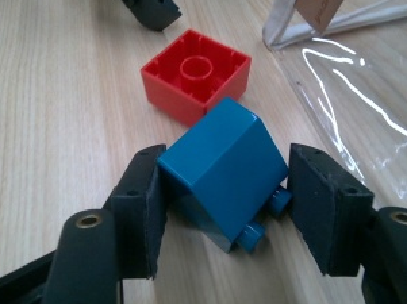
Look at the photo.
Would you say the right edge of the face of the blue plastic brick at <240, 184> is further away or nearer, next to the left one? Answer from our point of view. further away
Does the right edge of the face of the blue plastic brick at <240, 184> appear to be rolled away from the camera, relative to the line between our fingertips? yes
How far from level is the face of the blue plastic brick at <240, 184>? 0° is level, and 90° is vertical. 46 degrees
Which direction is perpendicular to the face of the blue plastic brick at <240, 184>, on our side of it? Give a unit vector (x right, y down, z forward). x=0.56, y=0.03, z=-0.83
